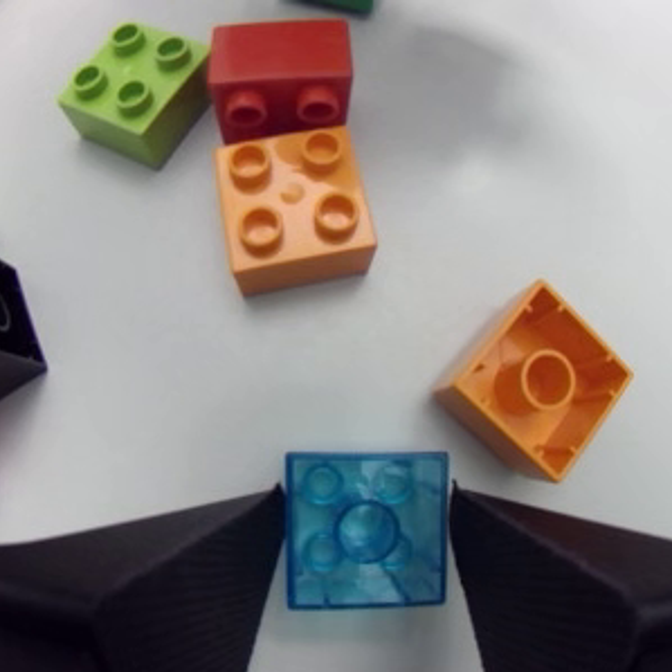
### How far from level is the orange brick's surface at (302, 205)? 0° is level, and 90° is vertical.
1°

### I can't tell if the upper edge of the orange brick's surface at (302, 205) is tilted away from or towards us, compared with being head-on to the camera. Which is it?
away from us

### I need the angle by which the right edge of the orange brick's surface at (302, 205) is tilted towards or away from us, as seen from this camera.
0°

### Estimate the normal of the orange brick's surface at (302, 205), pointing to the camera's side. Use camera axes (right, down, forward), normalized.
[0.06, -0.18, -0.98]

